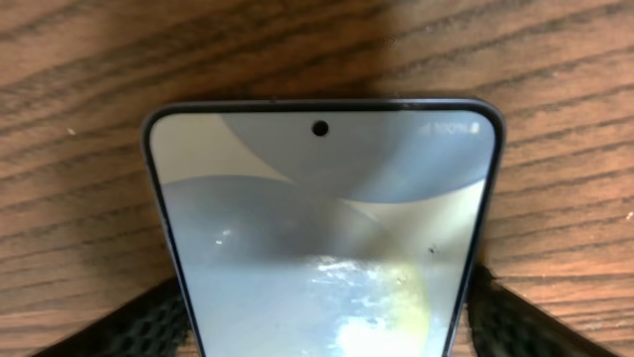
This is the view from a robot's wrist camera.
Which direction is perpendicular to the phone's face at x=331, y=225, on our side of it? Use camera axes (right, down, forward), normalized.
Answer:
(0.00, 0.40, -0.92)
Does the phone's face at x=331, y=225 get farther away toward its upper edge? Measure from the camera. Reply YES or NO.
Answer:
NO
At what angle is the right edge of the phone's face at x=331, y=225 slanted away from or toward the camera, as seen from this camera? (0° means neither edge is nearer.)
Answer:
away from the camera by 2°
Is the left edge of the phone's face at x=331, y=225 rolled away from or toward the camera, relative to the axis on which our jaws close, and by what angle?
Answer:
0°
